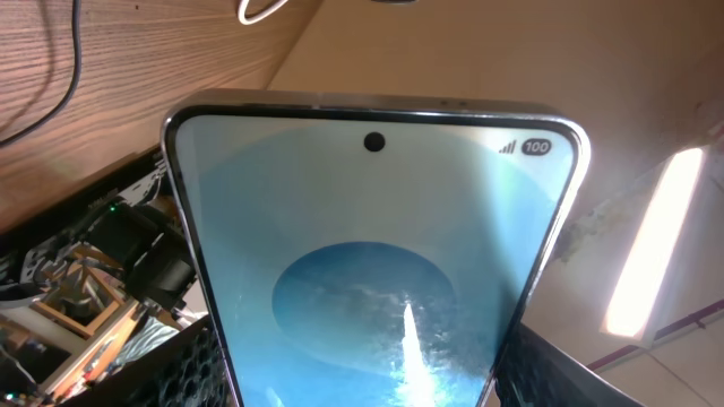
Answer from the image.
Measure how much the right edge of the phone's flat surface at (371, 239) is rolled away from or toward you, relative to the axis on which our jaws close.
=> 0 deg
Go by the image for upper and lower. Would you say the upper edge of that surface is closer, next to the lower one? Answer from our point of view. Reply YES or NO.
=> YES
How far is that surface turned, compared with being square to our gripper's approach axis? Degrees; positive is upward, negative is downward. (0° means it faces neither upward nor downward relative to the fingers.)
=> -4
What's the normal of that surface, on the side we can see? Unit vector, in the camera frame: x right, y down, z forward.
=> x=-0.01, y=0.50, z=-0.87
